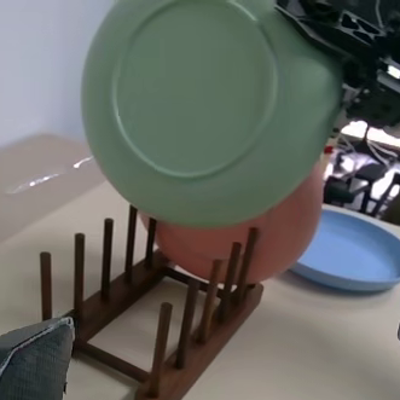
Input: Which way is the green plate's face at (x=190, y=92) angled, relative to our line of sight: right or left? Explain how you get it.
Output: Normal (right, down, forward): [-0.33, 0.04, -0.94]
Result: Left
